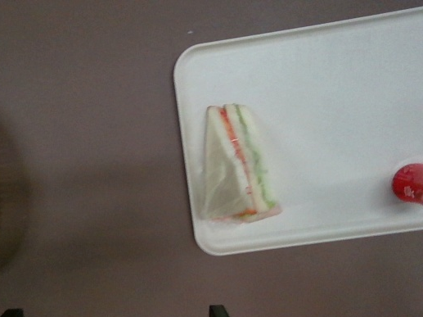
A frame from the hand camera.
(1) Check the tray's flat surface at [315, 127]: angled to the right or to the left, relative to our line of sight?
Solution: To the right
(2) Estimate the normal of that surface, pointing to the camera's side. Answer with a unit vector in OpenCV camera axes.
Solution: (0.11, 0.11, -0.99)
